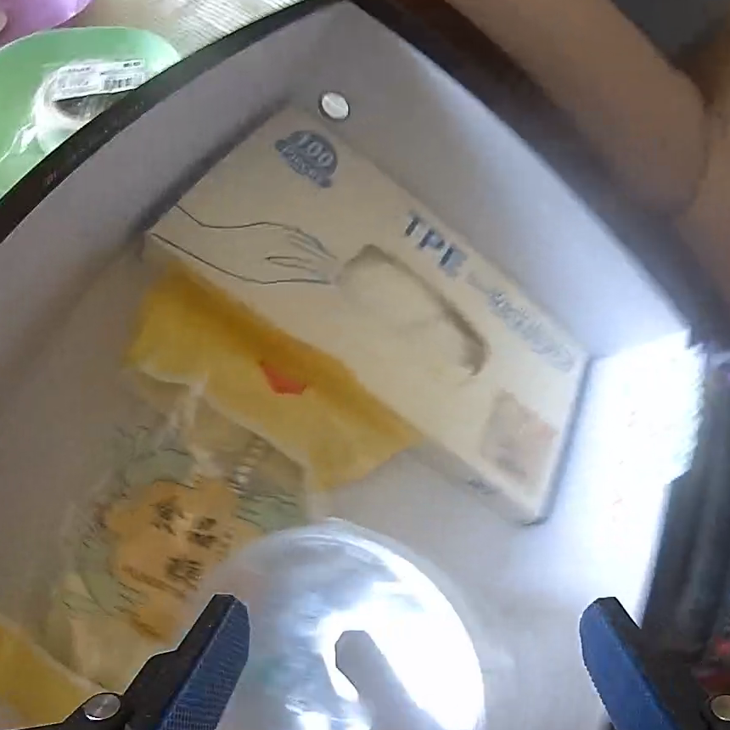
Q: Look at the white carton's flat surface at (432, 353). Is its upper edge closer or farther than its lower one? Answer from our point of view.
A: farther
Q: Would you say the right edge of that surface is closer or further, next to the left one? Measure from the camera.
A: further
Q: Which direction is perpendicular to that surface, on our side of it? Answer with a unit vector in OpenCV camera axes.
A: x=0.47, y=-0.29, z=-0.83
